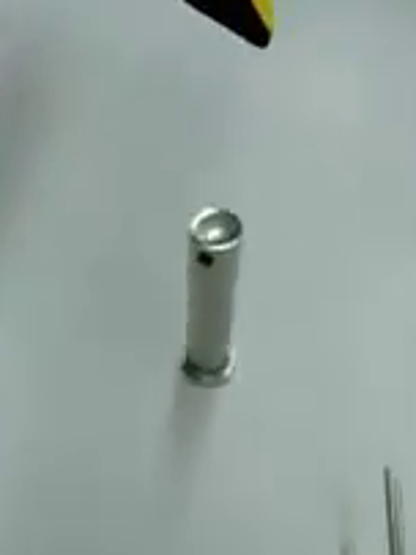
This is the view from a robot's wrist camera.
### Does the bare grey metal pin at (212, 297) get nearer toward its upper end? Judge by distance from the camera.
yes

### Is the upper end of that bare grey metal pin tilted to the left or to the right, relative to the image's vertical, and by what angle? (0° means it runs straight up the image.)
4° right

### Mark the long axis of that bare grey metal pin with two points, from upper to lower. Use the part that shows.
(219, 210) and (207, 384)

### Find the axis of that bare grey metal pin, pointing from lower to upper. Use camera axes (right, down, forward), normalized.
[0.03, -0.63, -0.77]

